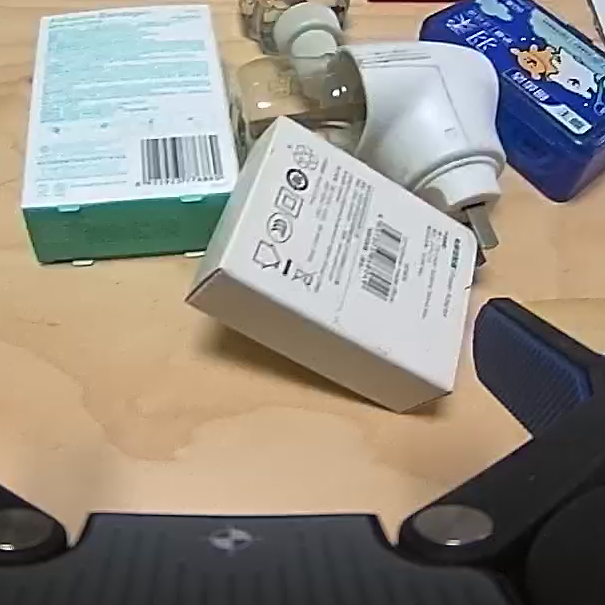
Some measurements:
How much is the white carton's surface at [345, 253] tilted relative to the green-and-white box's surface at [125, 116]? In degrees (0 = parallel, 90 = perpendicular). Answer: 28 degrees
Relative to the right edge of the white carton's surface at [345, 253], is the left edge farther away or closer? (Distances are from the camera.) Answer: Closer
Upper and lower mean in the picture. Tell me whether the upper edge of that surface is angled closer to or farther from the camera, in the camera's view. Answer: Farther
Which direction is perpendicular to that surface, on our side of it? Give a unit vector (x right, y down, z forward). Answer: x=0.47, y=-0.28, z=-0.84
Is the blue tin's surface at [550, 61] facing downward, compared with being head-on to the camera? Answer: No
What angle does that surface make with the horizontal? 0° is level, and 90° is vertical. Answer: 1 degree
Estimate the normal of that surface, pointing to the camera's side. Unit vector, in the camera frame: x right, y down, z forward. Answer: x=0.05, y=-0.51, z=-0.86
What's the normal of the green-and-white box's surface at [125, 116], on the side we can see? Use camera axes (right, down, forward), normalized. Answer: x=0.04, y=-0.52, z=-0.86
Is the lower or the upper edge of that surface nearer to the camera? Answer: Lower
